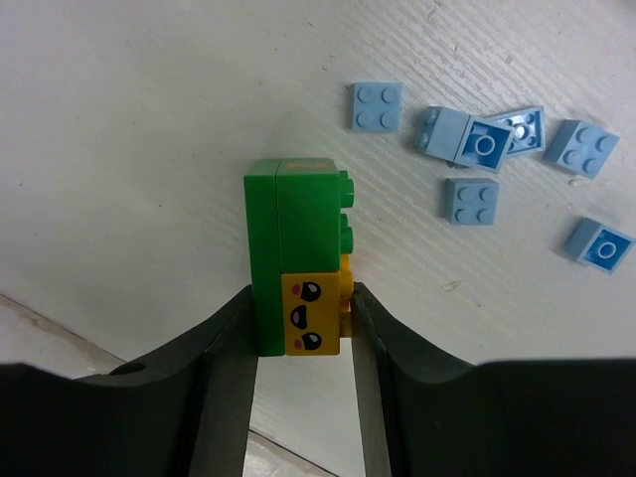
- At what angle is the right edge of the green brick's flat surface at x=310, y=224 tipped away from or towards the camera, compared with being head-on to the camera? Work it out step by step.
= Normal (right, down, forward): (0.05, 0.37, -0.93)
Result: Away from the camera by 2 deg
